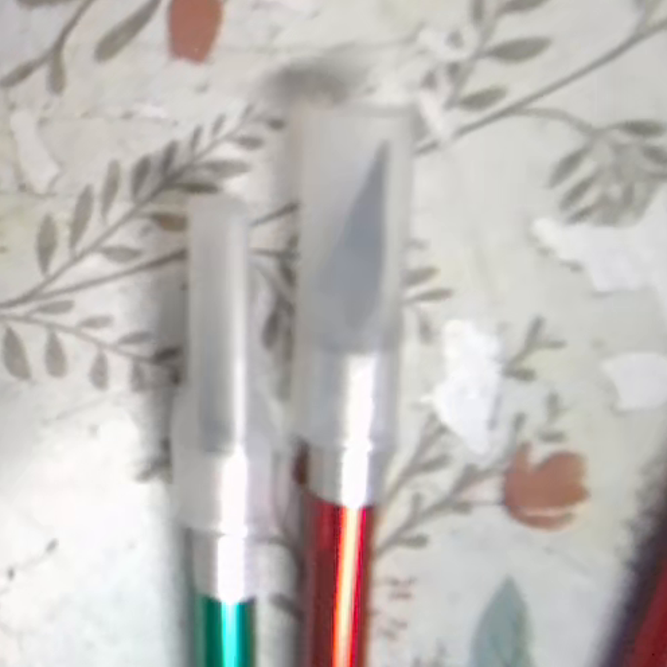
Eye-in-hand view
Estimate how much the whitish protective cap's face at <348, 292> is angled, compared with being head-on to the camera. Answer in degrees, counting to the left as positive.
-30
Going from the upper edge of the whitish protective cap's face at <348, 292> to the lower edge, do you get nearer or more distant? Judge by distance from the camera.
More distant.
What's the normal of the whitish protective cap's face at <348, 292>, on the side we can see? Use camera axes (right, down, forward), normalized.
x=0.48, y=0.28, z=-0.83
